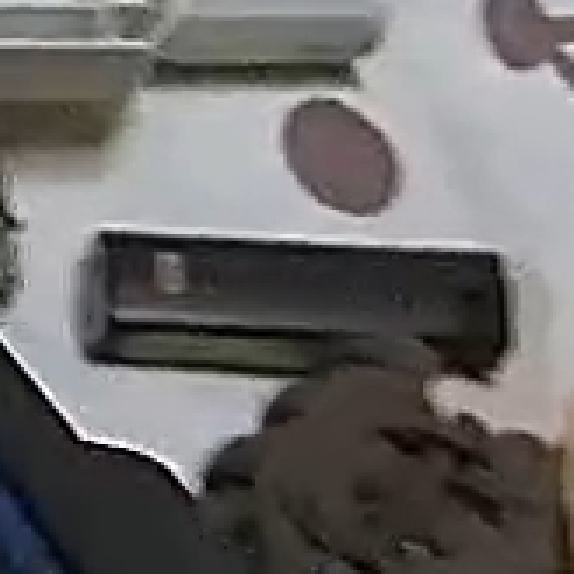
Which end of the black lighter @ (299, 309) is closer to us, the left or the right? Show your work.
Ends: left (80, 305); right (516, 308)
Axis, right to left (right, down, forward): x=-0.95, y=-0.05, z=-0.30
Result: the left end
